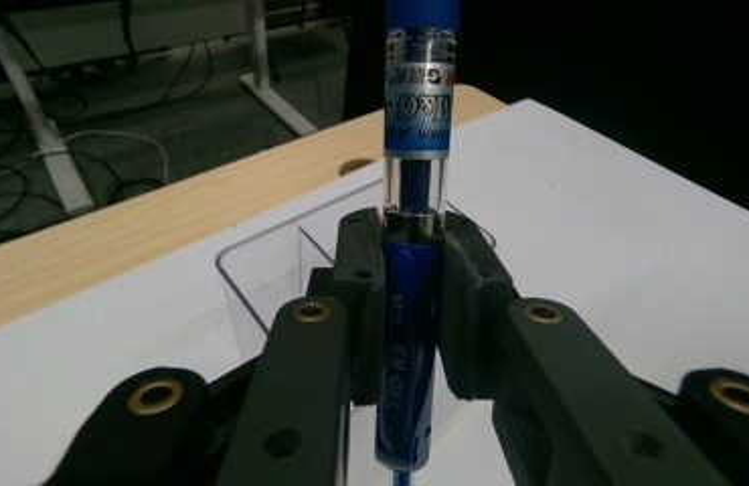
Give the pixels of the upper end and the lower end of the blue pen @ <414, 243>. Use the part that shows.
<424, 0> and <403, 485>

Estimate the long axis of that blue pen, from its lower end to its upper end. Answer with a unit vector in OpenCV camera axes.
x=0.03, y=-0.99, z=-0.13

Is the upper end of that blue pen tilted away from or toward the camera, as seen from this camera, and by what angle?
Toward the camera by 10°.

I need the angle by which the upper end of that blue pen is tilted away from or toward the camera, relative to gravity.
Away from the camera by 38°.

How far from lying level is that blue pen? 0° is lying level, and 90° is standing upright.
51°.

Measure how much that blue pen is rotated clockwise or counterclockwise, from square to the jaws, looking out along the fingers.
Clockwise by 2°.

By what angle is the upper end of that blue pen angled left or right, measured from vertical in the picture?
Right by 2°.

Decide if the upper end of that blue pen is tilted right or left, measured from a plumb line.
Left.

